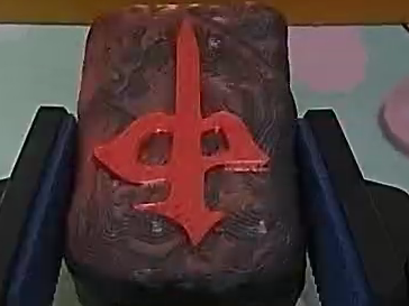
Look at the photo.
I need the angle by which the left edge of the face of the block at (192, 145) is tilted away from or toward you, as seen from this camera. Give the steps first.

Normal (right, down, forward): x=0.01, y=-0.50, z=-0.87
Result: 0 deg.

